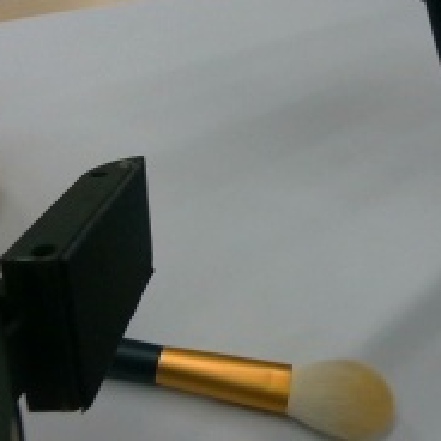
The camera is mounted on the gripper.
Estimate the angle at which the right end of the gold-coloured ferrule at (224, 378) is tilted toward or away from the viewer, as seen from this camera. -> toward by 3°
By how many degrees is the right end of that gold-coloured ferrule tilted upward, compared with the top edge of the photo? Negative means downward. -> -11
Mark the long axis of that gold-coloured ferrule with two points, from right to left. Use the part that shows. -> (289, 391) and (158, 364)
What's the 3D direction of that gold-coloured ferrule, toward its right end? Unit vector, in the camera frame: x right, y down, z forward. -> (0.97, 0.19, -0.12)
